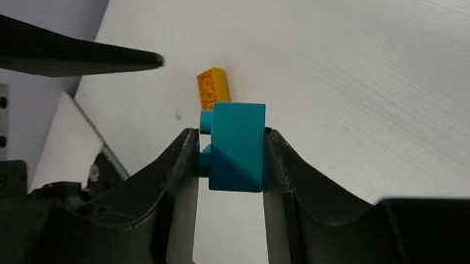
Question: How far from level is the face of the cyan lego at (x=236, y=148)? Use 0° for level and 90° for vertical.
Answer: 42°

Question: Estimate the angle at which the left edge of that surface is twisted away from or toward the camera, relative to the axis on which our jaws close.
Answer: 2° toward the camera

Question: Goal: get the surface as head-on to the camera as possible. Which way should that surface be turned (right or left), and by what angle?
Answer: Turn it 1° left

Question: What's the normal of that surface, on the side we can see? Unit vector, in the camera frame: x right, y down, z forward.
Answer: [0.02, -0.03, -1.00]

